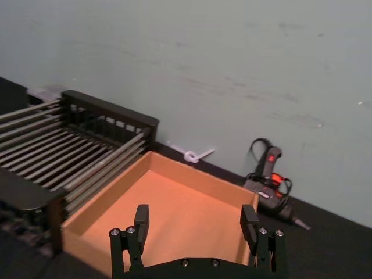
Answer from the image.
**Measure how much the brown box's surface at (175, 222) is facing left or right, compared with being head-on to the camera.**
right by 12°

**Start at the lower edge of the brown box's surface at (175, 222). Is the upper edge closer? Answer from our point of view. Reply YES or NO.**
NO

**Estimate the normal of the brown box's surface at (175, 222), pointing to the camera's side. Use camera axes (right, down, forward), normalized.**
x=0.19, y=-0.87, z=-0.46

